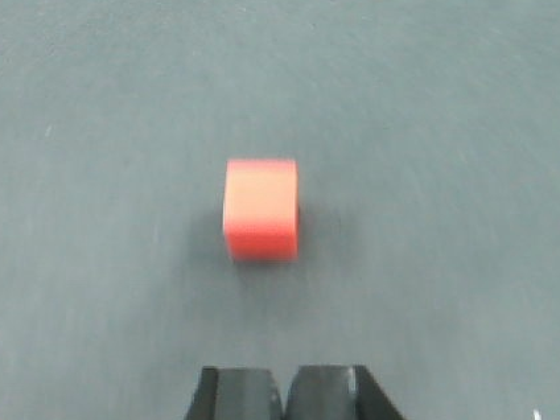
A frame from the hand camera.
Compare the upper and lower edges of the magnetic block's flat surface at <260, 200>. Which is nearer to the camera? Lower
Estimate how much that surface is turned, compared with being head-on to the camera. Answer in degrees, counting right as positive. -5
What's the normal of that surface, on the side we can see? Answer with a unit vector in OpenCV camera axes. [-0.05, -0.51, -0.86]
